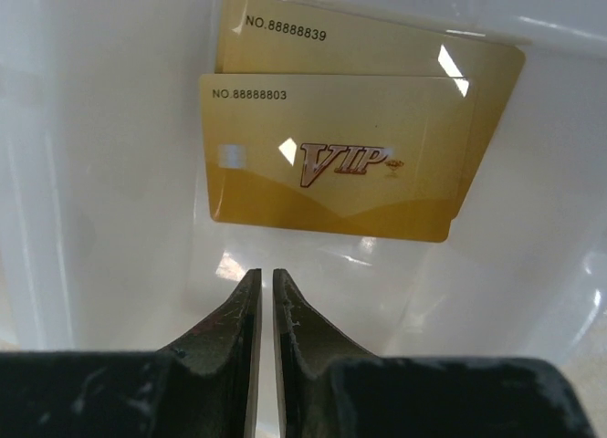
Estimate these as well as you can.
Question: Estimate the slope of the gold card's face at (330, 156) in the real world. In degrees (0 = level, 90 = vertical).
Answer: 6°

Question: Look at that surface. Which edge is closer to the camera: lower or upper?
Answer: the upper edge

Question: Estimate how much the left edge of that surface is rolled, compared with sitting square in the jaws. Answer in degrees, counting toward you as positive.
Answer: -8

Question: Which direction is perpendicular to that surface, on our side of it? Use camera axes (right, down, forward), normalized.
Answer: [-0.08, 0.36, -0.93]

